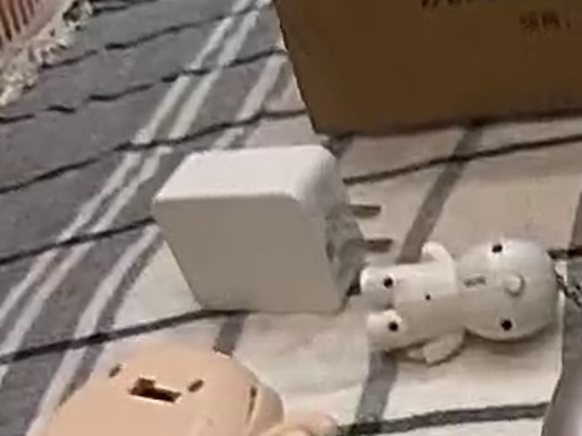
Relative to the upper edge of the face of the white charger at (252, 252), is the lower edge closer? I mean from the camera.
No.
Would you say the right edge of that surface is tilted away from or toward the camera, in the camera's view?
Toward the camera.
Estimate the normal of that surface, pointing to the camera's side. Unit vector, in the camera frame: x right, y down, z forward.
x=-0.41, y=0.61, z=-0.68
